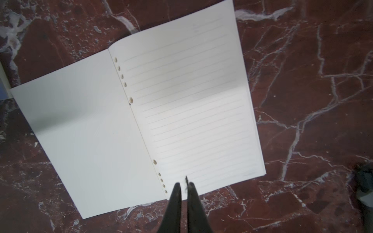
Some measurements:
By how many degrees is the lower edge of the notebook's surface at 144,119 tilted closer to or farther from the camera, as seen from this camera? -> 17 degrees farther.
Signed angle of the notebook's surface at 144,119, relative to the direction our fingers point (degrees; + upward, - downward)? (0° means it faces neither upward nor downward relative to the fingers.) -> 12
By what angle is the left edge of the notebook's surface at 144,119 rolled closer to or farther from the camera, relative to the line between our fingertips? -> 2 degrees farther.
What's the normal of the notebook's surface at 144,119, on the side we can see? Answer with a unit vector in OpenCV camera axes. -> x=-0.02, y=0.25, z=-0.97
